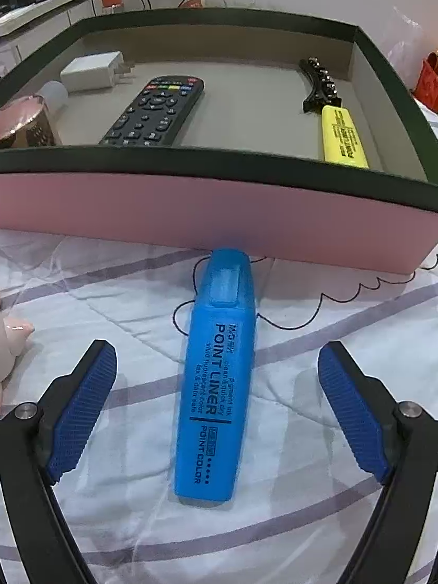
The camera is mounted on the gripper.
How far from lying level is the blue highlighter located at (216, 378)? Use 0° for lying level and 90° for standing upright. 2 degrees
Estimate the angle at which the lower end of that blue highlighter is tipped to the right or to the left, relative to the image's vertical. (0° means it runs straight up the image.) to the left by 7 degrees
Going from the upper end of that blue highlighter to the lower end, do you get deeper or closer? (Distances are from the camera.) closer
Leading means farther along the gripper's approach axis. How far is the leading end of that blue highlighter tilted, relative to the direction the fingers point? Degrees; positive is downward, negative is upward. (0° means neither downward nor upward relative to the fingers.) -45
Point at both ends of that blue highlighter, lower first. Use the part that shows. (200, 506) and (230, 247)
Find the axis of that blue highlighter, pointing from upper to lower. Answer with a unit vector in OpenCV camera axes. x=-0.11, y=0.90, z=-0.42
